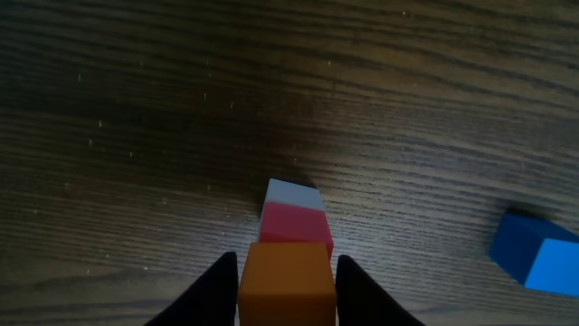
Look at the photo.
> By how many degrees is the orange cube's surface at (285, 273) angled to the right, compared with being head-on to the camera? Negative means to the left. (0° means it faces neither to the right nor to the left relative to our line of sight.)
1
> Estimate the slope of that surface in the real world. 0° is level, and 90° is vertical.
82 deg.
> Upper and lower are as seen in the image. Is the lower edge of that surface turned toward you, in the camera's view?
Yes.
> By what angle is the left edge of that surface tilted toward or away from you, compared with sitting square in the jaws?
Toward by 1 deg.
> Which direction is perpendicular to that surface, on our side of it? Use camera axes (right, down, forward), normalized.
[0.01, -0.93, -0.37]
